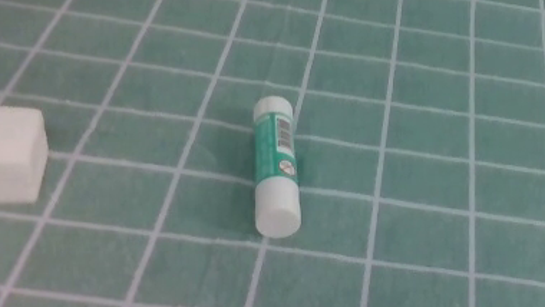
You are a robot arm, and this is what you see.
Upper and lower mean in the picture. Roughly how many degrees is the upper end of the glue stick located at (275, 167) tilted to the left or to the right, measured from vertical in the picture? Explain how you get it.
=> Ends: upper (273, 96); lower (278, 237)
Result: To the left by 2°
